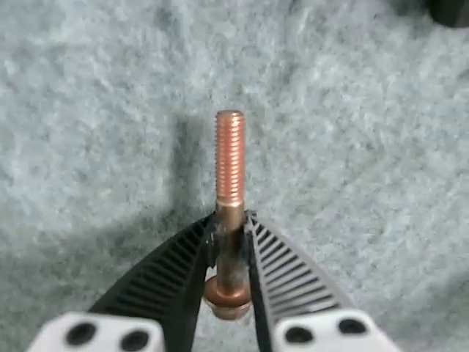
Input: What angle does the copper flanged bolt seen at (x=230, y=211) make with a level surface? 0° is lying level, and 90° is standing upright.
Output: 6 deg
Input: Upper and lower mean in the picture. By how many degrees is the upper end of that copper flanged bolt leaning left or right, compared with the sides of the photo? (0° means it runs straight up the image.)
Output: 0 deg
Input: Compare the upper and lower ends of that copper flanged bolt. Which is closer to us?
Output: upper
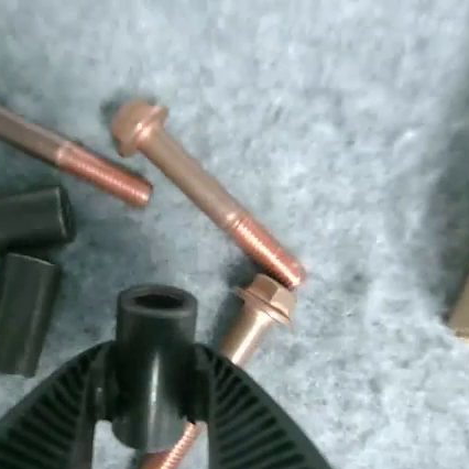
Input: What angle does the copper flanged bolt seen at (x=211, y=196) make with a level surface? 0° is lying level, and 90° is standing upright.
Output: 3 deg
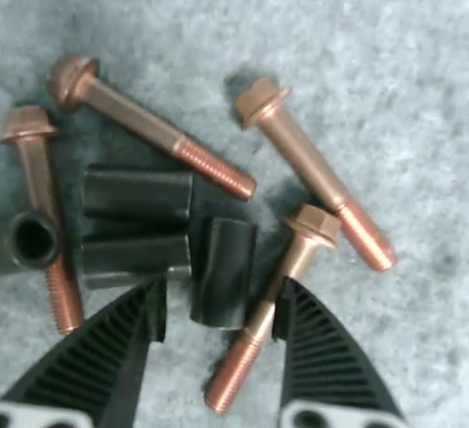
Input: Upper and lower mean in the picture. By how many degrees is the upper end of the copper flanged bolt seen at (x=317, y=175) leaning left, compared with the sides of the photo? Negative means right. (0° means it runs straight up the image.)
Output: 39
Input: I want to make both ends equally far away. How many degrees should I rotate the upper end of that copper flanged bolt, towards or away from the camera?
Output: turn it away from the camera by 11 deg
